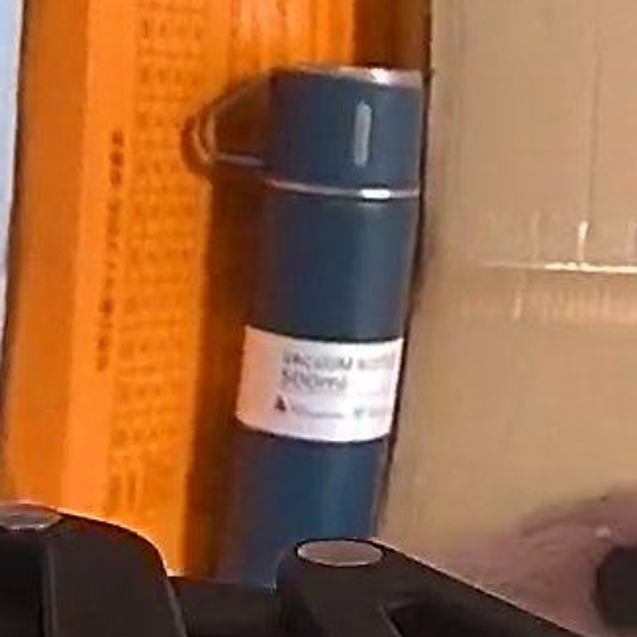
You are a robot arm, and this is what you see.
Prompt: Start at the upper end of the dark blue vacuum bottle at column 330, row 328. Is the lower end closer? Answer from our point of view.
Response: no

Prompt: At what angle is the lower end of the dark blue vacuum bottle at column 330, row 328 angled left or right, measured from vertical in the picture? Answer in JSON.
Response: {"direction": "left", "degrees": 5}

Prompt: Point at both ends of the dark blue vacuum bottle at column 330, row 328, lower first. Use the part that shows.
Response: column 298, row 588 and column 348, row 67

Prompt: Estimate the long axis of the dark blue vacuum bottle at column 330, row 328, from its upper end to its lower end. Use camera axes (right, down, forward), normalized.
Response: (-0.08, 0.98, 0.18)

